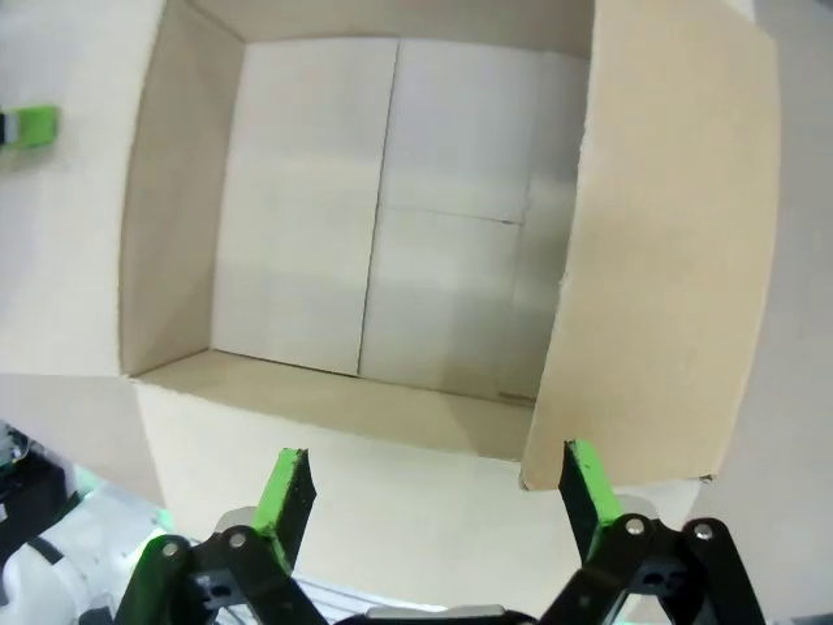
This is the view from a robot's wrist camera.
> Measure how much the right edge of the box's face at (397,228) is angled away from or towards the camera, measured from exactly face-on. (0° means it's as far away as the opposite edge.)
12 degrees towards
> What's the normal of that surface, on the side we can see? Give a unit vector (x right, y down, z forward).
(-0.16, 0.13, -0.98)
